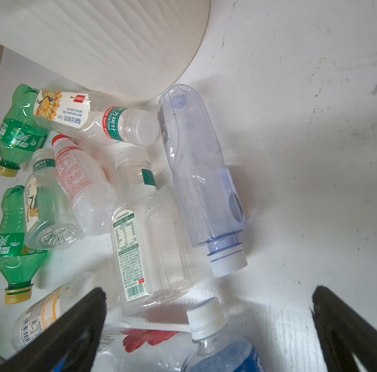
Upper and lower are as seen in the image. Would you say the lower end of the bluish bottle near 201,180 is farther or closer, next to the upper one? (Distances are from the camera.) Closer.
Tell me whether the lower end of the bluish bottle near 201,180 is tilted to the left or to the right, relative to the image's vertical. Right.
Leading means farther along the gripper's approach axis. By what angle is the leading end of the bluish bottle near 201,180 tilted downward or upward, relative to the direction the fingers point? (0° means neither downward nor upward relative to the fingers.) Up by 45 degrees.
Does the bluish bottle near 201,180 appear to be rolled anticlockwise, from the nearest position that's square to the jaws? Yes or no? Yes.
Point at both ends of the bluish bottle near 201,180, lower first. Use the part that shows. 230,273 and 172,85
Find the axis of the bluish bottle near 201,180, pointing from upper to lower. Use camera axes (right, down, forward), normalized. x=0.28, y=0.91, z=-0.30
